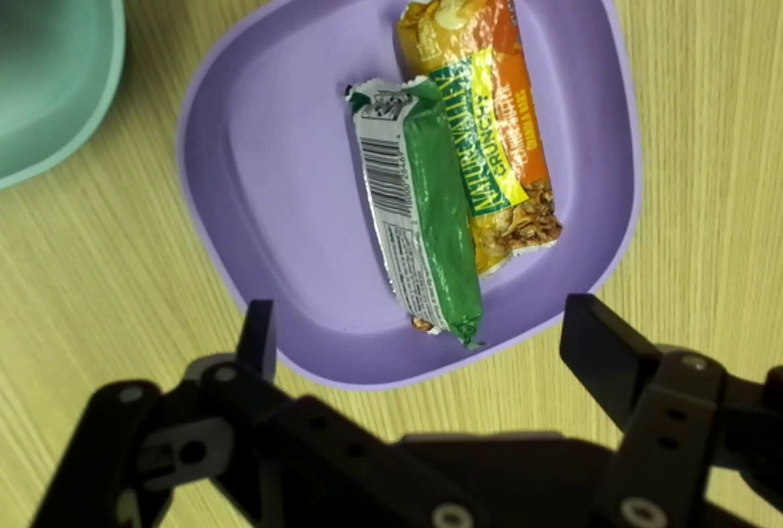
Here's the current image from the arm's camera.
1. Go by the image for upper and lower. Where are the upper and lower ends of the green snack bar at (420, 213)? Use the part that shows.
(387, 74) and (453, 349)
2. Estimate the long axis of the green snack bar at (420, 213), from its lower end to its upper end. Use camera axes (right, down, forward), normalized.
x=-0.24, y=-0.88, z=-0.42
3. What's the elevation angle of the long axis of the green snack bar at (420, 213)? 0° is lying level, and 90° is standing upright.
4°.
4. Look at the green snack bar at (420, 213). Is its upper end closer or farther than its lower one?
Closer.
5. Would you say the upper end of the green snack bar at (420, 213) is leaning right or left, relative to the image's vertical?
Left.
